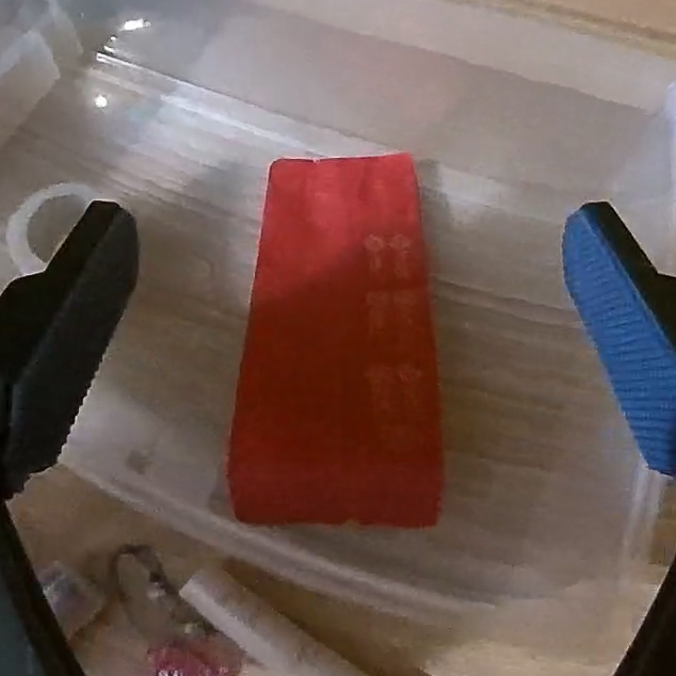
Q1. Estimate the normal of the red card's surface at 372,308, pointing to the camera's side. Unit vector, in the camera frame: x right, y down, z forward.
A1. x=-0.07, y=-0.55, z=-0.83

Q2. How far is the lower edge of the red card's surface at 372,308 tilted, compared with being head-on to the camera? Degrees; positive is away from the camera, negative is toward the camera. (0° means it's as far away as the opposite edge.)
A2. -36

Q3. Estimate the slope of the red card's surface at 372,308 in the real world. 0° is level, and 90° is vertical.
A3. 14 degrees.

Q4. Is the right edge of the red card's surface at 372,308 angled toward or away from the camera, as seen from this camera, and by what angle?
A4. 2 degrees toward.

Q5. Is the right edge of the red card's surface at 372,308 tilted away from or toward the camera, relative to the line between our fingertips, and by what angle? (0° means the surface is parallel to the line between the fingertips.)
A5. 4 degrees toward.

